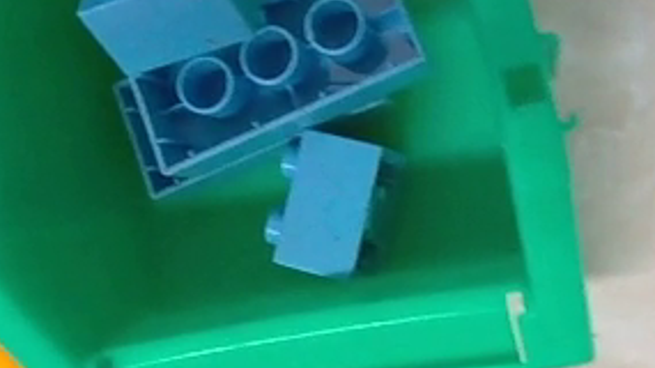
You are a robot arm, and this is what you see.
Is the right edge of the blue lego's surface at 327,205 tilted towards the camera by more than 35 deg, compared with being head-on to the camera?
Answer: No
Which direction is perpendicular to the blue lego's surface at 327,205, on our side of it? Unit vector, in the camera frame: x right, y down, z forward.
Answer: x=-0.23, y=0.01, z=-0.97
